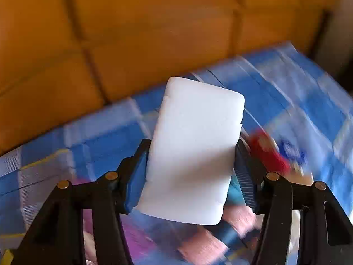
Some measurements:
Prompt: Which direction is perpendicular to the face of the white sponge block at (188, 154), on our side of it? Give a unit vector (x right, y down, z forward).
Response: [-0.02, -0.08, -1.00]

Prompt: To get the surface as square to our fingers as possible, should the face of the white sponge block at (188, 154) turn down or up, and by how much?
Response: Turn it down by 32 deg.

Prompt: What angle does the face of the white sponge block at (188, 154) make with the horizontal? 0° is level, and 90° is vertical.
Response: 26 deg.

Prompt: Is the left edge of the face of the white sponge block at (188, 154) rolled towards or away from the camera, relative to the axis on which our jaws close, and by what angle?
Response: Towards the camera by 3 deg.

